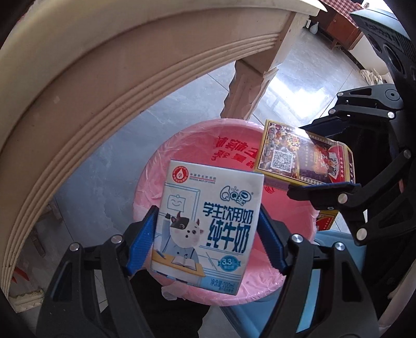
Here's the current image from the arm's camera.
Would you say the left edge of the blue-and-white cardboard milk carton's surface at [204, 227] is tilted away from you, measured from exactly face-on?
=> yep
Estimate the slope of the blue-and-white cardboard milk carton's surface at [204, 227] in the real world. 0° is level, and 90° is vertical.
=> 16 deg
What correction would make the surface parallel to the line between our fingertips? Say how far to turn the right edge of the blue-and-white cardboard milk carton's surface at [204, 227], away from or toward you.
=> turn it 11 deg away from me
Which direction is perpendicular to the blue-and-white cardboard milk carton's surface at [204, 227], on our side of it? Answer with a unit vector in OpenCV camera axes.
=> (-0.17, -0.22, -0.96)
